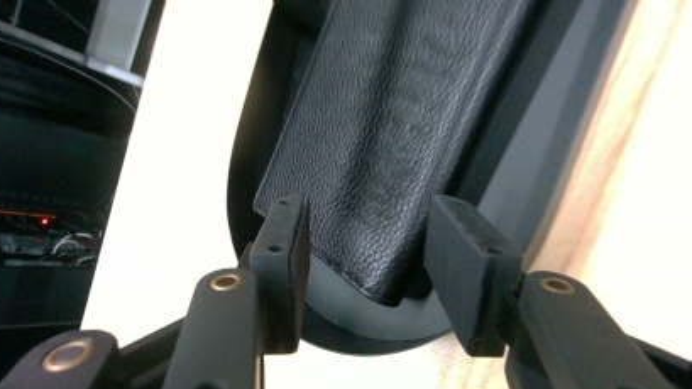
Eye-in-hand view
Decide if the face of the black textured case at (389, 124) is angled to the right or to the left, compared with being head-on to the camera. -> Left
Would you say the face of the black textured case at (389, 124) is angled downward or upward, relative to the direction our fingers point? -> Up
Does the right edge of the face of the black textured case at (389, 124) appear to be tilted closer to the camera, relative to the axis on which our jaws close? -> Yes
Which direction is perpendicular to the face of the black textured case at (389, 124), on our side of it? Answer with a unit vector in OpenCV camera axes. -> (-0.55, -0.13, -0.82)
